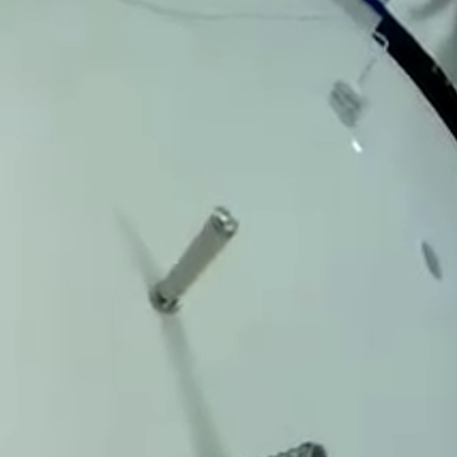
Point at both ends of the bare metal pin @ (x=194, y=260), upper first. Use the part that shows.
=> (x=230, y=213) and (x=156, y=306)
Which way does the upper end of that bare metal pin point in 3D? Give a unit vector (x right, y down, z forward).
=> (0.51, -0.60, -0.61)
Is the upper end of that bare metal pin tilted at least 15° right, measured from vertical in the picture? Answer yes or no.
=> yes
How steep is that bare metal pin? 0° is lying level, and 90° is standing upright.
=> 90°
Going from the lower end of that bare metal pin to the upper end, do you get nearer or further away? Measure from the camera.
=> nearer
